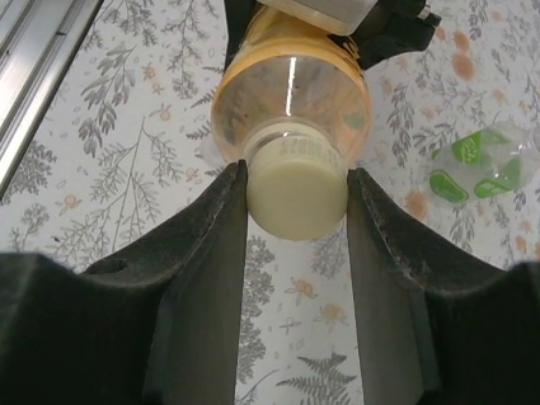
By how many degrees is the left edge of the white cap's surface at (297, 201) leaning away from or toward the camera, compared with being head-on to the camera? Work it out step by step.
Normal (right, down, forward): (0.00, 0.55, -0.83)
Result: Toward by 3°
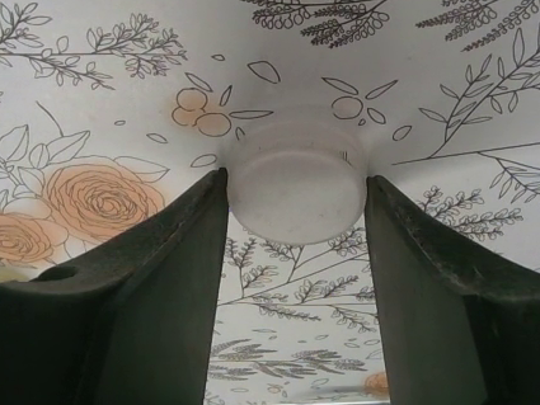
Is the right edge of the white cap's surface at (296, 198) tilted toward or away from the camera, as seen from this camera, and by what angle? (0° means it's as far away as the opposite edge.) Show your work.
Normal (right, down, forward): (-0.07, 0.66, -0.75)
Result: Toward by 2°
